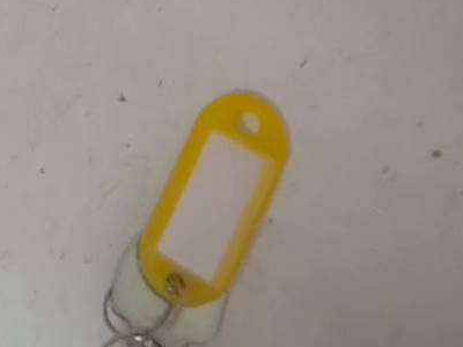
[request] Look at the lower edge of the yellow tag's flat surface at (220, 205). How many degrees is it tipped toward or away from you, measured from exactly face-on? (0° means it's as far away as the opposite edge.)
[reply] Toward me by 9°
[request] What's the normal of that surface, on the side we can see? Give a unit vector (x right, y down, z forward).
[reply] (0.15, -0.19, -0.97)
